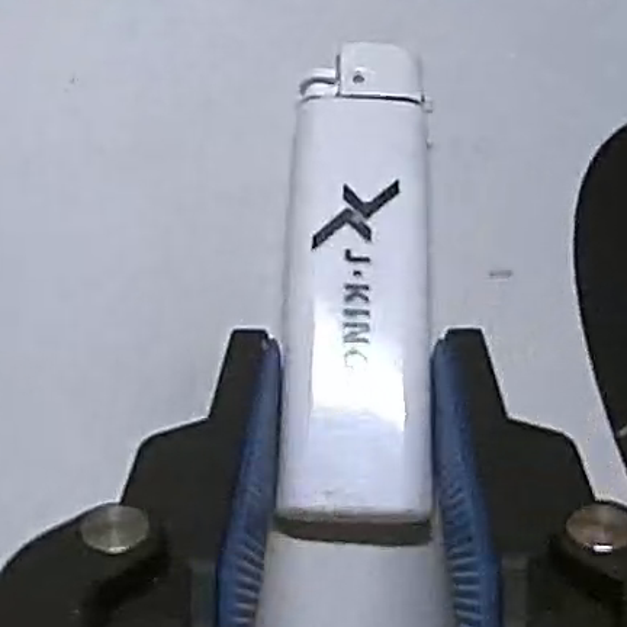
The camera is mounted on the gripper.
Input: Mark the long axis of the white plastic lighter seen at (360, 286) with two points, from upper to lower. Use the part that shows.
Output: (358, 44) and (362, 527)
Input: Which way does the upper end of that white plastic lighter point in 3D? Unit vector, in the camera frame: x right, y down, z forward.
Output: x=0.02, y=-0.90, z=0.43
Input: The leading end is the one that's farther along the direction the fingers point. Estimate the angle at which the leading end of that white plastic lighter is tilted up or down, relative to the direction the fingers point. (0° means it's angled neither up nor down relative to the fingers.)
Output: up by 38°
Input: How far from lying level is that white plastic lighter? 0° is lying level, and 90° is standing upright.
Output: 1°
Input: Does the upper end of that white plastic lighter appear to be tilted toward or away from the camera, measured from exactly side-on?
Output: away from the camera
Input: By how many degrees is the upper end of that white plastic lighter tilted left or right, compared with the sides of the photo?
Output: left by 1°
